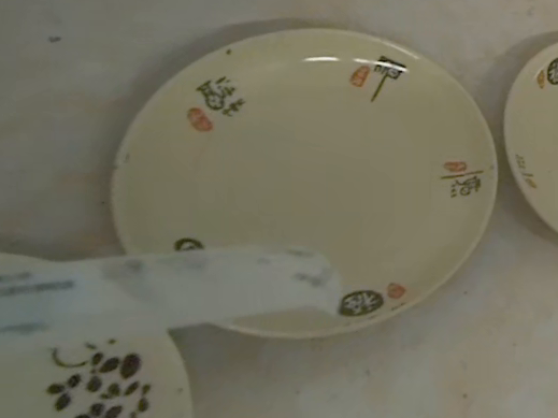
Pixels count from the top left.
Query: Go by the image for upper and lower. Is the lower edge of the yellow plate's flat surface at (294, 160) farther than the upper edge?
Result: no
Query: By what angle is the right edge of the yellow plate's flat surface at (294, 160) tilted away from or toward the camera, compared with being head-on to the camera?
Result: away from the camera by 21°
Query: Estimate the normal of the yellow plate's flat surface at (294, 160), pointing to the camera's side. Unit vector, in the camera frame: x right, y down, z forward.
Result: x=0.33, y=-0.33, z=-0.88
